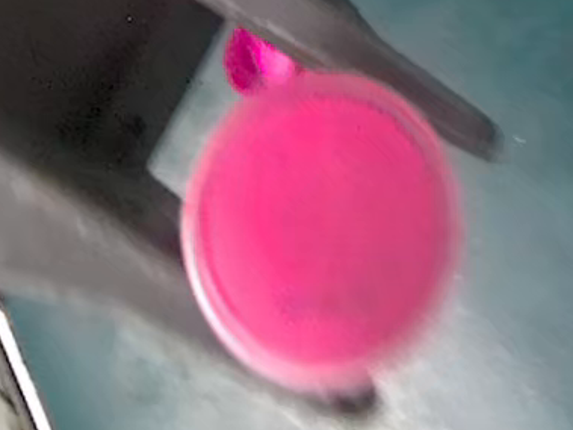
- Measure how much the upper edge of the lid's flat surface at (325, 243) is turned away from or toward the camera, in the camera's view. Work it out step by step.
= Normal (right, down, forward): x=-0.03, y=-0.02, z=-1.00
Result: 0°
